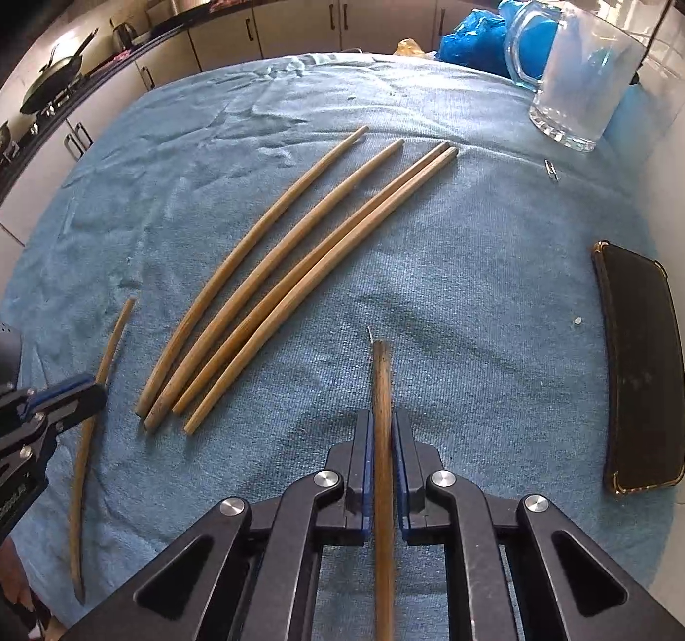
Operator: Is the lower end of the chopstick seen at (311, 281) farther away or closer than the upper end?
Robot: closer
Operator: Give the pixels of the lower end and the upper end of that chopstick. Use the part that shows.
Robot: (185, 432) and (456, 148)
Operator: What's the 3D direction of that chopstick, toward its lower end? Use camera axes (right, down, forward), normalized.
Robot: [-0.64, 0.73, -0.23]
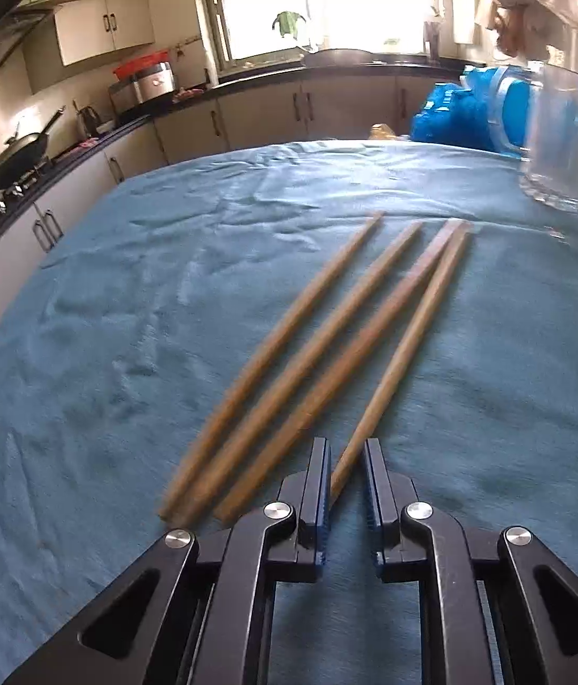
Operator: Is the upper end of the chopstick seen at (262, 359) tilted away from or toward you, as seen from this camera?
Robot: away
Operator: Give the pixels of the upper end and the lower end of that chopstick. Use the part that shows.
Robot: (380, 211) and (158, 515)
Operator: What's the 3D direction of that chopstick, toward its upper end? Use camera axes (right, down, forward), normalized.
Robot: [0.53, -0.73, 0.44]
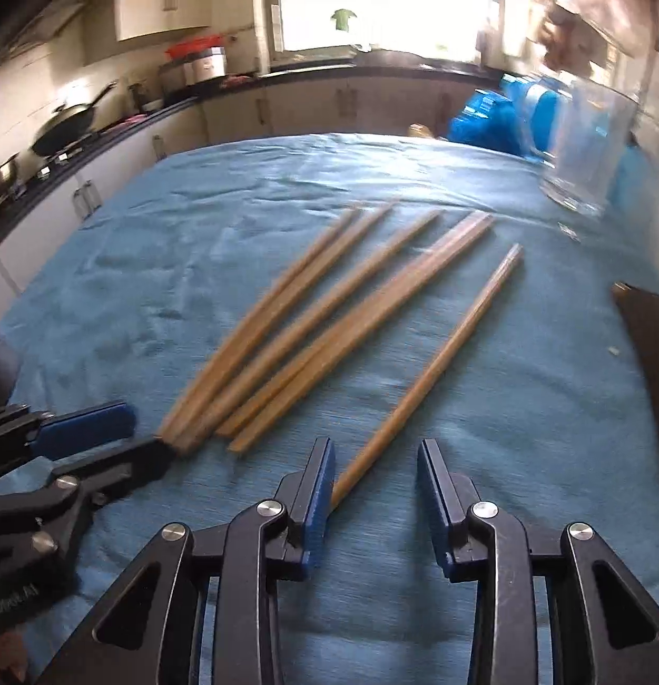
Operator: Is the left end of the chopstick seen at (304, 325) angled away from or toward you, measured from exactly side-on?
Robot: toward
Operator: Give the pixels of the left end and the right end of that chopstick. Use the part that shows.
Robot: (181, 450) and (437, 210)
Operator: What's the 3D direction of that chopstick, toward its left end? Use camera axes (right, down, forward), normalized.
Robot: [-0.64, 0.65, -0.41]
